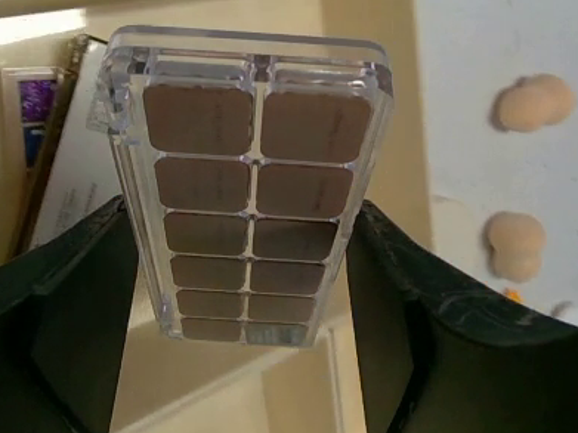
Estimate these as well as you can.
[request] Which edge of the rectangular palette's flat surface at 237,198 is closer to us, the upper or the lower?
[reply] Upper
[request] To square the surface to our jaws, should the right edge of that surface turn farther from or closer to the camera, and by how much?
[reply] 0 degrees
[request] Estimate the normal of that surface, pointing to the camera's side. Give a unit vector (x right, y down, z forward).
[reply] [0.02, 0.83, -0.55]
